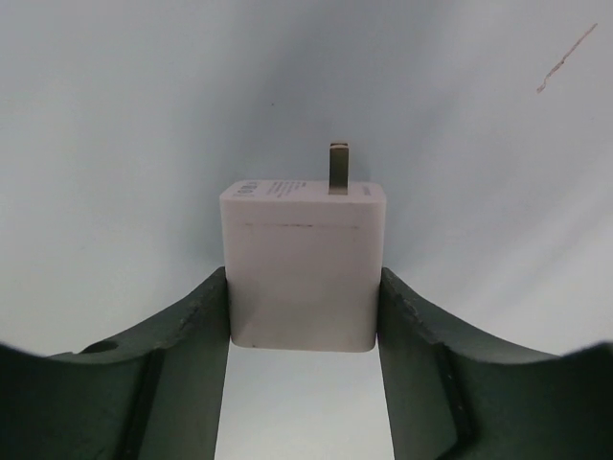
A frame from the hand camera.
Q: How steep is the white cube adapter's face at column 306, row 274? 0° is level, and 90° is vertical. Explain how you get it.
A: Normal (right, down, forward): [-0.08, 0.27, -0.96]
Up: [-0.07, 0.30, -0.95]
Result: 2 degrees.
